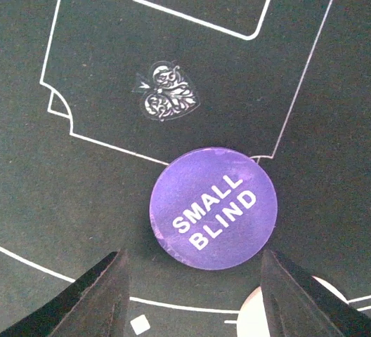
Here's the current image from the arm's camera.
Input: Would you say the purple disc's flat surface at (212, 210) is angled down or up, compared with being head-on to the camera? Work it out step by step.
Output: Normal (right, down, forward): (-0.01, 0.17, -0.99)
Result: Down.
